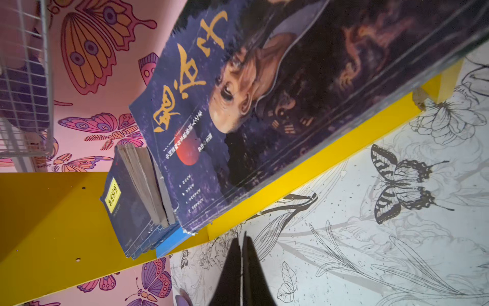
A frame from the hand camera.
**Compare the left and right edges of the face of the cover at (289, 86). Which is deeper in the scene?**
the left edge

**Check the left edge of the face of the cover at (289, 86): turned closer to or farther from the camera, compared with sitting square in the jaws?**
farther from the camera

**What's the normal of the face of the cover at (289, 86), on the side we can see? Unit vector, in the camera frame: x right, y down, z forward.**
[-0.63, 0.09, -0.77]

